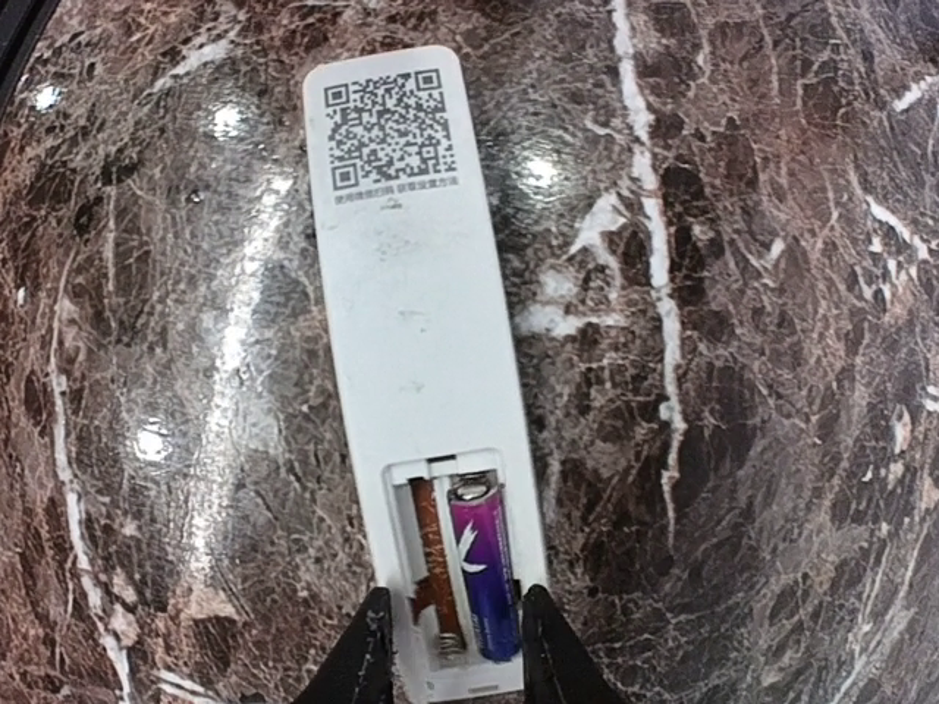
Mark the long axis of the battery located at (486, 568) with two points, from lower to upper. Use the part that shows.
(502, 661) and (471, 475)
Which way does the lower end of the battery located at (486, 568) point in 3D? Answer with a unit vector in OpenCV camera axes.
(0.16, 0.99, -0.02)
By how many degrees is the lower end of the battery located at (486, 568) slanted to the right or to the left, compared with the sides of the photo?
Right by 9 deg
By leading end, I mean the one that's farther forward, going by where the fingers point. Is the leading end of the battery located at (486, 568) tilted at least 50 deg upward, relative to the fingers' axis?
Yes
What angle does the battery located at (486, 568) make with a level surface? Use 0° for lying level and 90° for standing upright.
0 deg
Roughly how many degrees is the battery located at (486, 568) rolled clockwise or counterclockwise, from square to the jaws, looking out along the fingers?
CCW by 10 deg
